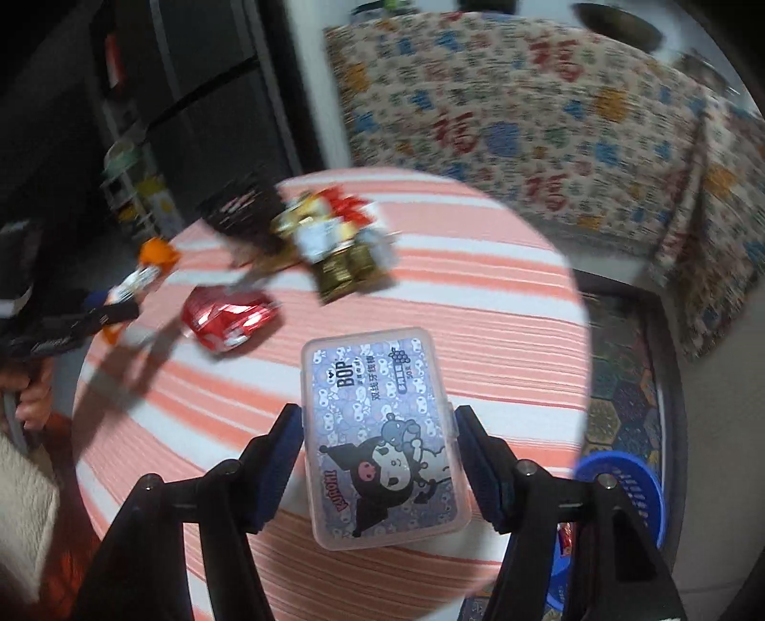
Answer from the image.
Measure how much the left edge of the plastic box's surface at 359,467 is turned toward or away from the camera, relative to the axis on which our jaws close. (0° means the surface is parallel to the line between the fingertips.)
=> Away by 3 degrees
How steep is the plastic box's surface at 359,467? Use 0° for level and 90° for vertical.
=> 7 degrees
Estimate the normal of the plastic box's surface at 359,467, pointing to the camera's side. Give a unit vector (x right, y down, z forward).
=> x=-0.04, y=-0.56, z=-0.83
